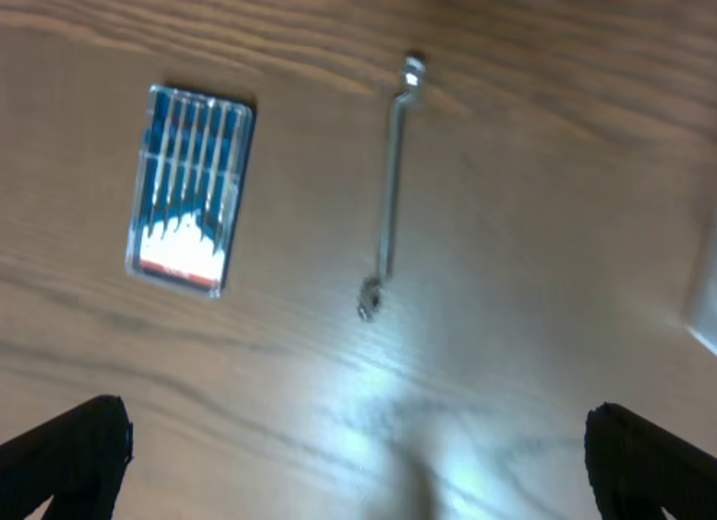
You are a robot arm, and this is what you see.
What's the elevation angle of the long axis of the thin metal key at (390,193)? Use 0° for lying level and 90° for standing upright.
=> 0 deg
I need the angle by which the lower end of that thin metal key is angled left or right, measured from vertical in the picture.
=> left by 7 deg
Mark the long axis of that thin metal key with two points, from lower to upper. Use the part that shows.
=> (373,322) and (408,54)
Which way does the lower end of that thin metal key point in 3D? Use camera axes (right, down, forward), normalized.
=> [-0.12, 0.98, 0.17]
